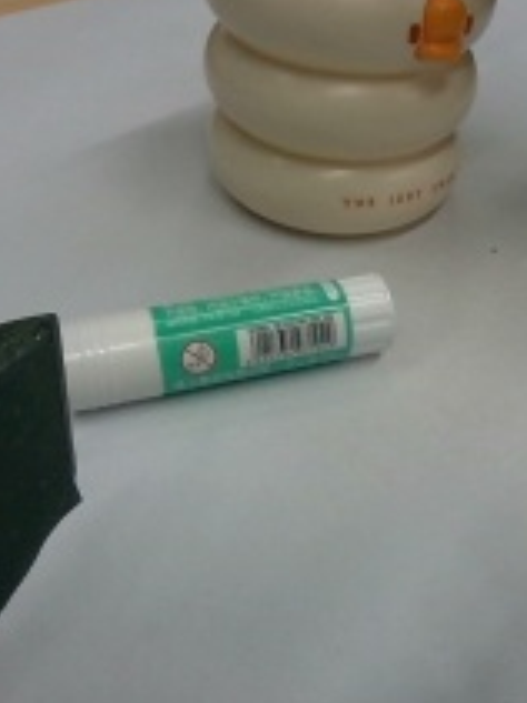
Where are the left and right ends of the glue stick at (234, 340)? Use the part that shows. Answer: (65, 371) and (392, 310)
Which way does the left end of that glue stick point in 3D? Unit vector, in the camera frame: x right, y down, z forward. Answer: [-0.96, 0.19, -0.20]
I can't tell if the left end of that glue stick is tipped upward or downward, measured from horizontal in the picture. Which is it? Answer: down
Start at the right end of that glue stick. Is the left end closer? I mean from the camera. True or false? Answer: true
